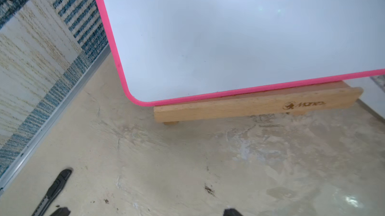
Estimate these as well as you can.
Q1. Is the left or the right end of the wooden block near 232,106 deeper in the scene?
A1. The right end.

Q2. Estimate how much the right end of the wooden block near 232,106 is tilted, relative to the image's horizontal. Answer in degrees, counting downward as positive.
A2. -6

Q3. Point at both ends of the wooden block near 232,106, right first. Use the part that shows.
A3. 362,92 and 154,115

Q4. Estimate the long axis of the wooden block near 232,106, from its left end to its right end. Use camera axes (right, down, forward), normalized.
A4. (0.99, -0.09, 0.10)

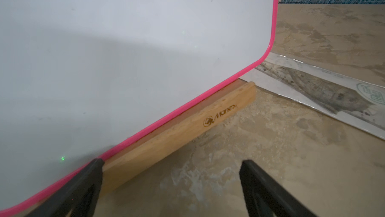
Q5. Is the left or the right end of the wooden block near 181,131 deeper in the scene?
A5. The right end.

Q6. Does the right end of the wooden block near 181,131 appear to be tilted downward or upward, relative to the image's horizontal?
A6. Upward.

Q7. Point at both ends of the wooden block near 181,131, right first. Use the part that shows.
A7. 254,83 and 96,185

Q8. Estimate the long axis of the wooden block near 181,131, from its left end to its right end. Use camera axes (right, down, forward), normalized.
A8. (0.83, -0.48, 0.29)

